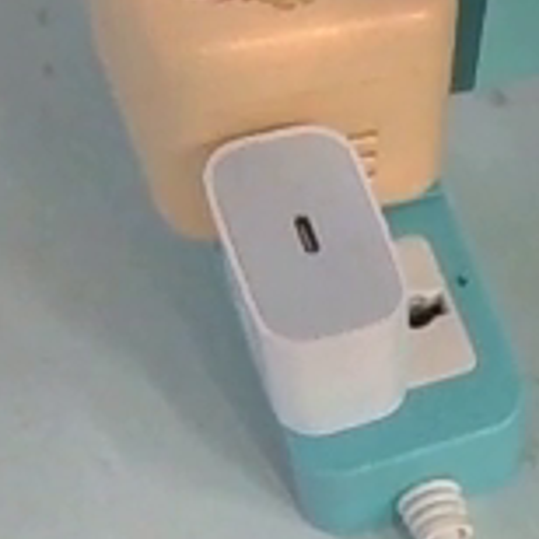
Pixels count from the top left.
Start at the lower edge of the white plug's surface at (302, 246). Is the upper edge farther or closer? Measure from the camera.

farther

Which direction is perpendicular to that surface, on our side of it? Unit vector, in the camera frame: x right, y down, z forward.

(-0.08, -0.48, -0.87)

